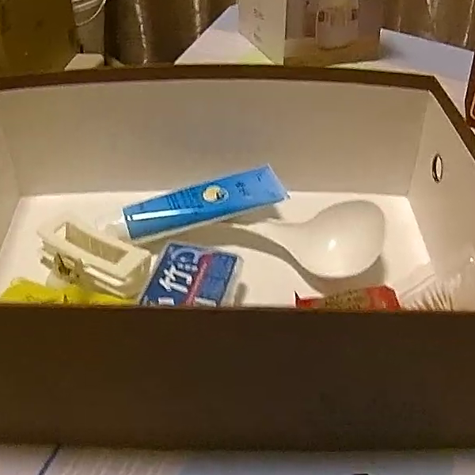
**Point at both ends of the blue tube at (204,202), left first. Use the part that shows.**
(125,228) and (283,178)

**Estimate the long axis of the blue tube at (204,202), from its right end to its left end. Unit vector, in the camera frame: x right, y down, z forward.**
[-0.91, 0.30, -0.30]

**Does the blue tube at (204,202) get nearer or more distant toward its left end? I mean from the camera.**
Nearer.

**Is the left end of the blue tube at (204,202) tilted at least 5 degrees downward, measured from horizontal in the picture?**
Yes.

